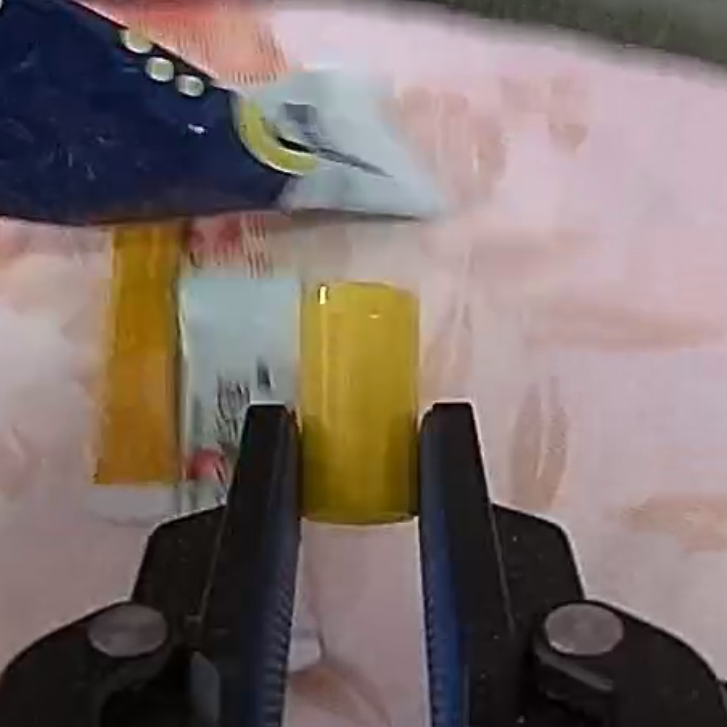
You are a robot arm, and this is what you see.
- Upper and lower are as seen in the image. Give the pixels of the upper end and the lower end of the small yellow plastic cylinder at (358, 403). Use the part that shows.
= (357, 280) and (359, 527)
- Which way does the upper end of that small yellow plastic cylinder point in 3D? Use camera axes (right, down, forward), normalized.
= x=-0.01, y=-0.98, z=0.19
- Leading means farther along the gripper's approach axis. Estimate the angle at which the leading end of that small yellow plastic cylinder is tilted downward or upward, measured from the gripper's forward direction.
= upward by 54 deg
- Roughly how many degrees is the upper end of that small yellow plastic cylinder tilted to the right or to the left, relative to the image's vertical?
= to the left by 1 deg
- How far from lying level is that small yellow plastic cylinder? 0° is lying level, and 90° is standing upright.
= 26 deg
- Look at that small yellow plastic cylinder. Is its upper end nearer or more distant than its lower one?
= more distant
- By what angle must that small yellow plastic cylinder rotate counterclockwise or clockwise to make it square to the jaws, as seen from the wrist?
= turn it clockwise by 1 deg
